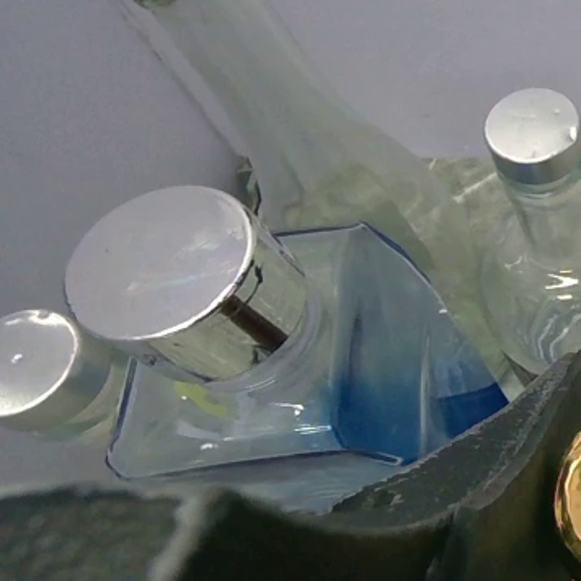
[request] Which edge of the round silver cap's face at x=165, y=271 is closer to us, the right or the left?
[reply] Right
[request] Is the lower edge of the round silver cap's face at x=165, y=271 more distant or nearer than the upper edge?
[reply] Nearer
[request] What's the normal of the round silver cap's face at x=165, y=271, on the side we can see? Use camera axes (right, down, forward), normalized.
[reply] [-0.36, -0.45, -0.81]
